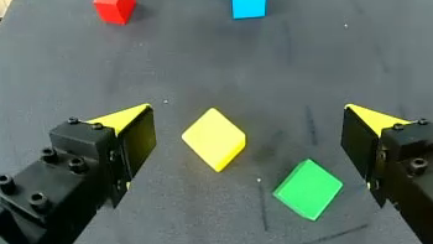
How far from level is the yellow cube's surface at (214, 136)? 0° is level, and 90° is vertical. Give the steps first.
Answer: Normal (right, down, forward): (-0.12, -0.29, -0.95)
Up: (-0.12, -0.29, -0.95)
Result: 0°
